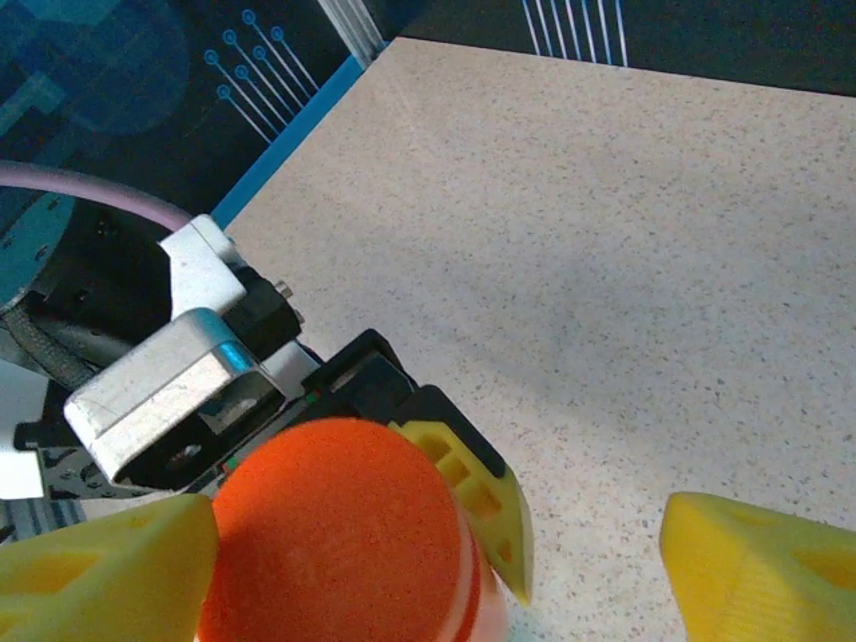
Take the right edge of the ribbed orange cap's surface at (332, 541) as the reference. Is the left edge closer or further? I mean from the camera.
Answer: further
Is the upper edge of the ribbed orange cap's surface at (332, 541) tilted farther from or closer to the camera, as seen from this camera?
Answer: farther from the camera
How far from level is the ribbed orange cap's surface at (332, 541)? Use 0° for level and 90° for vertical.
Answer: 17°
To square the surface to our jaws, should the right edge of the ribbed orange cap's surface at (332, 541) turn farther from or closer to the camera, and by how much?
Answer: turn it farther from the camera by 8°
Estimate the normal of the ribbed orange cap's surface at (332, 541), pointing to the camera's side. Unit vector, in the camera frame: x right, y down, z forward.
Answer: x=-0.15, y=-0.55, z=-0.82
